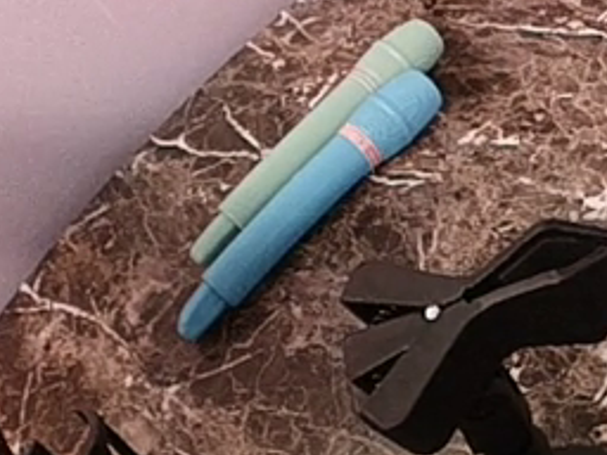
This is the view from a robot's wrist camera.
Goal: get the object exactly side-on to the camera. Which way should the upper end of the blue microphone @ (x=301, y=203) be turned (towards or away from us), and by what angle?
turn it towards us by 8°

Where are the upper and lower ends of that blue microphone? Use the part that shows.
(x=432, y=81) and (x=181, y=335)

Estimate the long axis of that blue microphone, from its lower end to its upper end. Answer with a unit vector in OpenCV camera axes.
x=0.70, y=-0.71, z=0.11

